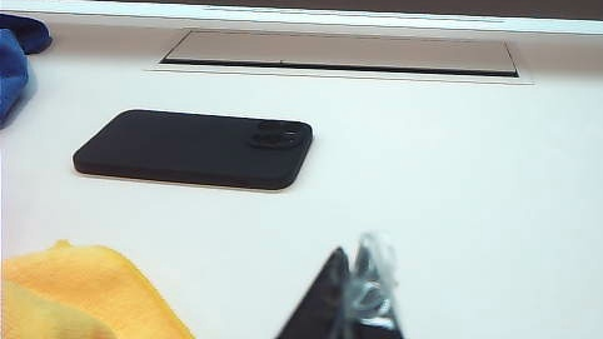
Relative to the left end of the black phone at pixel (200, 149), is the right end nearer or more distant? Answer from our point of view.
nearer

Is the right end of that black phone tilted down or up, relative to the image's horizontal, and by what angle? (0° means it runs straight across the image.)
5 degrees down

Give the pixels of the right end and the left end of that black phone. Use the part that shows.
(309, 158) and (76, 139)

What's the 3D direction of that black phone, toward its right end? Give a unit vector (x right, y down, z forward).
(0.97, 0.10, -0.22)

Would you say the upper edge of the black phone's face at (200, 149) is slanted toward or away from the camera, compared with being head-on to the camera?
away from the camera

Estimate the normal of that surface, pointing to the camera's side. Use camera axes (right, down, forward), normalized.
(-0.05, -0.81, -0.58)

